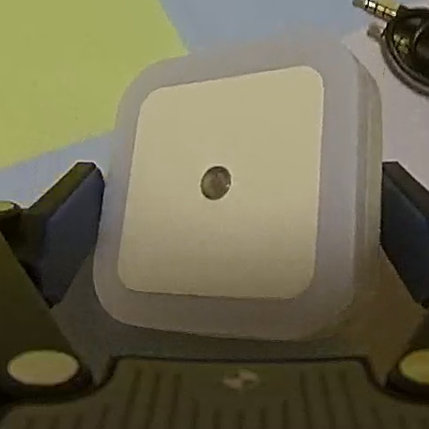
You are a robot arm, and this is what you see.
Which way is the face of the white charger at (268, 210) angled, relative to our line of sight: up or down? up
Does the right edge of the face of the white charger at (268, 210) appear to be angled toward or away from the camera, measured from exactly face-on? toward the camera
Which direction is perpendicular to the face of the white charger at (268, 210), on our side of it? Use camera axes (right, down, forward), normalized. [-0.48, -0.26, -0.84]
